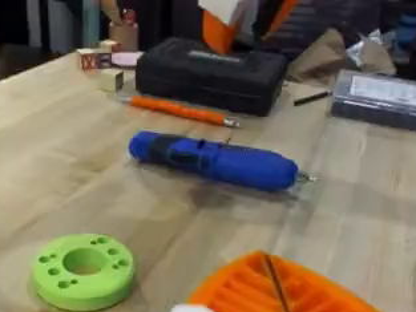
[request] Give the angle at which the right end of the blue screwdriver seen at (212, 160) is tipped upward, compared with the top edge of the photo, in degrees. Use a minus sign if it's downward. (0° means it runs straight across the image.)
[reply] -13
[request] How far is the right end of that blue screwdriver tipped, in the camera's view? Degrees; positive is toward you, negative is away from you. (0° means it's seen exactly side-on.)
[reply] 14
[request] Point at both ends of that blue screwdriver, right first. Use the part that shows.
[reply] (297, 179) and (130, 141)
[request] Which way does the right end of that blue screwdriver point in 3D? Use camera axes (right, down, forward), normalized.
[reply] (0.94, 0.22, -0.24)
